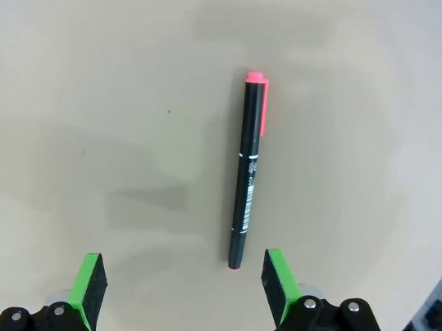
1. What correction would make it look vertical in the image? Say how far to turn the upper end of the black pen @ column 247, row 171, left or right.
Turn it left by 7°.
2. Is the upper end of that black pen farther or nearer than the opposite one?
Nearer.
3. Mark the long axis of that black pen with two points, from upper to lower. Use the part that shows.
column 258, row 72 and column 232, row 269
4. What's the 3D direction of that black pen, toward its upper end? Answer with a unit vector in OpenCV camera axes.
(0.09, -0.94, -0.33)
